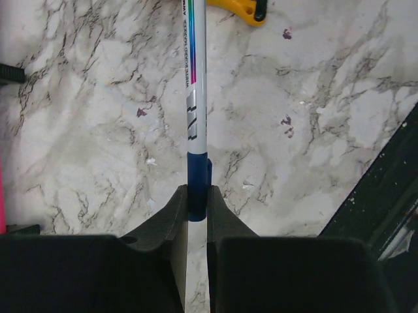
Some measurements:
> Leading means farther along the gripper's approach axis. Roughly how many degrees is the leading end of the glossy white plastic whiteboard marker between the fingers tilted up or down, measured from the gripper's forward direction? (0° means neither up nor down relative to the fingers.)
62 degrees up
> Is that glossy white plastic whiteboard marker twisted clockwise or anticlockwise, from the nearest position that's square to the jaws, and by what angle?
0 degrees
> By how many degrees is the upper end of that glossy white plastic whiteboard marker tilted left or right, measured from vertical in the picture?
1 degree left
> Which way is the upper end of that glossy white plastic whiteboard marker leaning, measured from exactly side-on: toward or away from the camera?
toward the camera
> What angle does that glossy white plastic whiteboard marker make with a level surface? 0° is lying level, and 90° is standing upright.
17 degrees
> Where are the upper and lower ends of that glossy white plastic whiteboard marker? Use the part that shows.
x=194, y=0 and x=199, y=221
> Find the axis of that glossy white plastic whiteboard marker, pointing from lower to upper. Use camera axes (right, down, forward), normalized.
[-0.01, -0.93, -0.36]
